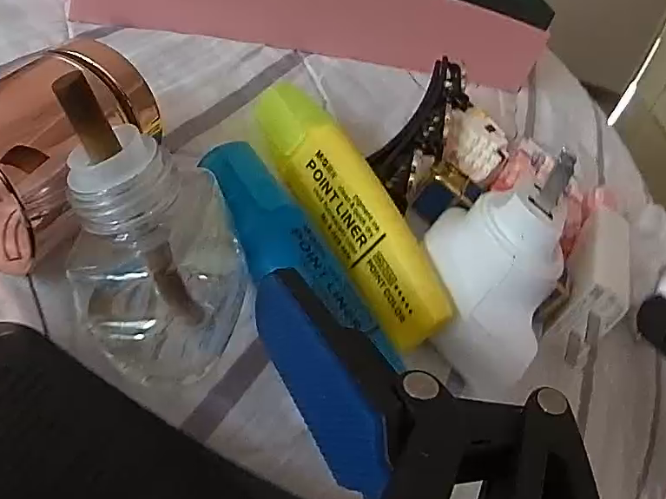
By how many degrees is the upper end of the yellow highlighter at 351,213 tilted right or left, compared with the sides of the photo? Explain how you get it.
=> Ends: upper 265,93; lower 427,337
Result: left by 33 degrees
